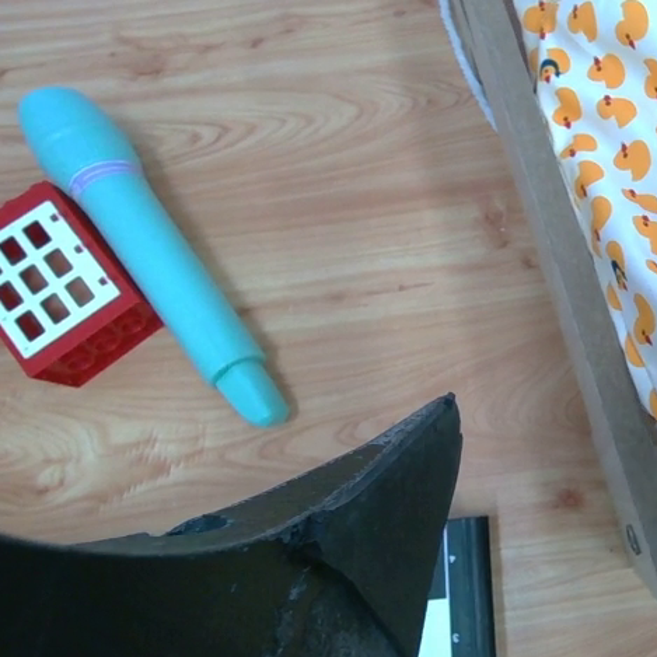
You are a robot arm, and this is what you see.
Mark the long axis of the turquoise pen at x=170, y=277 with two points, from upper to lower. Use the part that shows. x=39, y=89 and x=274, y=427
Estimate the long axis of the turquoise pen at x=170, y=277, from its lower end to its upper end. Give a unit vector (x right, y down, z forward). x=-0.51, y=-0.78, z=0.37
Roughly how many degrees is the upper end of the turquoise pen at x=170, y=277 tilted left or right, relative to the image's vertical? 35° left.
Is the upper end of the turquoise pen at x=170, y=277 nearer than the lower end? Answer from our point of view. No.
